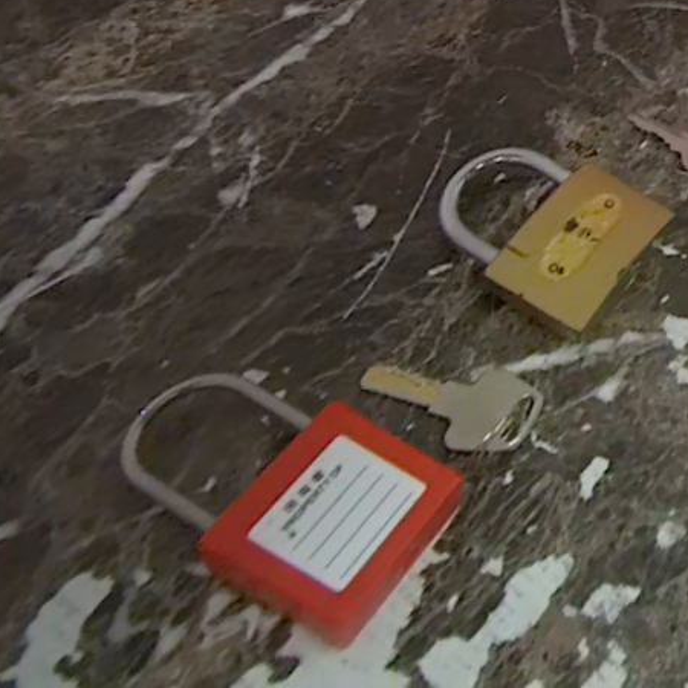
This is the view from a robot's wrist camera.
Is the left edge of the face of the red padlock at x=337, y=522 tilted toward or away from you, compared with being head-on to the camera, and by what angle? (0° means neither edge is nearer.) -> 7° away
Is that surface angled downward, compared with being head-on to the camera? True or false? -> false
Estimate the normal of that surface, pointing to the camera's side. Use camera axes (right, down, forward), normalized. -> (-0.11, -0.41, -0.90)
